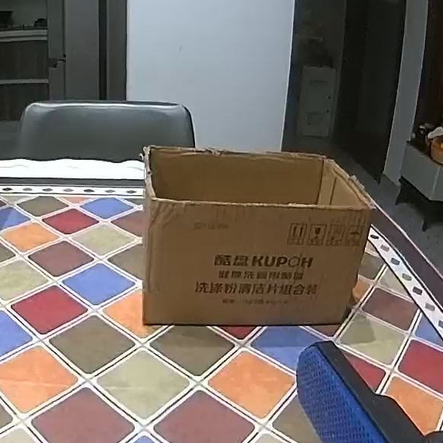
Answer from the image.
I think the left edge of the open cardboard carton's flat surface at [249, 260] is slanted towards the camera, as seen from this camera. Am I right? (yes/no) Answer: yes
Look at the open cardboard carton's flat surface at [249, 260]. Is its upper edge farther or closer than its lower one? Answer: closer
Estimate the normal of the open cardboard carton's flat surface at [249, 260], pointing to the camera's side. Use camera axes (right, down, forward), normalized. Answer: (0.14, 0.49, -0.86)
